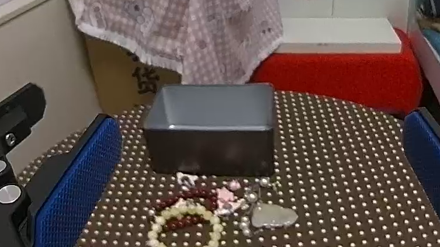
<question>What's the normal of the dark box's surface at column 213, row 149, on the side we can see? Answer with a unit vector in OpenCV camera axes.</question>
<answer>(-0.14, 0.59, -0.80)</answer>
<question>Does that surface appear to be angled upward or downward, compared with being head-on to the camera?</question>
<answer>Down</answer>
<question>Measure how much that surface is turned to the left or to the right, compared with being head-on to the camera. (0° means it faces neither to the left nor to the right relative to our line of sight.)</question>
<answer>11° left</answer>
